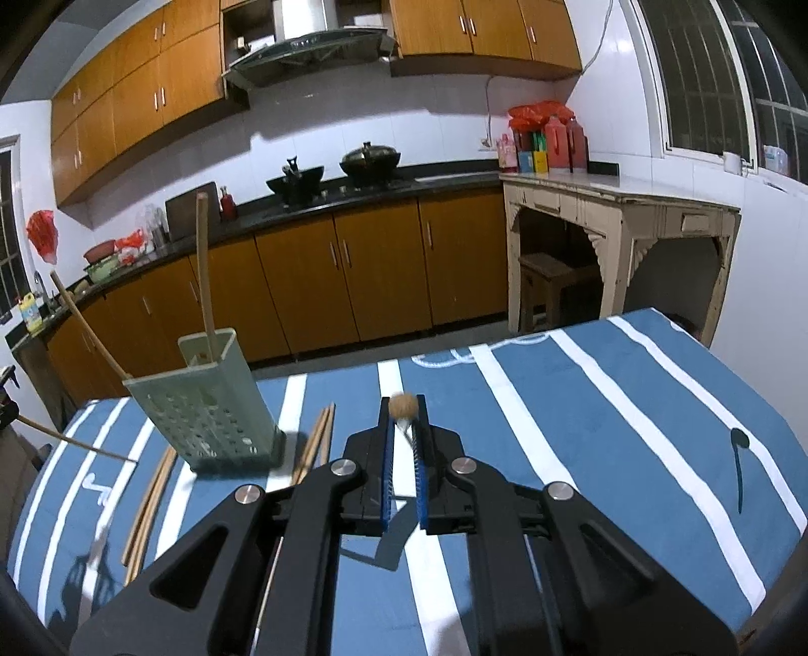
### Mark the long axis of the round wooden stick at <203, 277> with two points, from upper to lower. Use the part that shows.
<202, 191> and <215, 362>

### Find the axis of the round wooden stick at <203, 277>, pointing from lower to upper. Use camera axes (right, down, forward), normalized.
(0.25, -0.80, -0.55)

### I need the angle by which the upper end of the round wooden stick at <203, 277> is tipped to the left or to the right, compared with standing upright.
14° right

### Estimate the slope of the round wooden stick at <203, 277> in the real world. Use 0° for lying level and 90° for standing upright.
68°

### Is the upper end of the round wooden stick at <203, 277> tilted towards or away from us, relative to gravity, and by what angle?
18° towards

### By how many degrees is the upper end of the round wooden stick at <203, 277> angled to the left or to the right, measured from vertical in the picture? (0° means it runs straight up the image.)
4° left

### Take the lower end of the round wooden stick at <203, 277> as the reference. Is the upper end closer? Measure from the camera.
yep

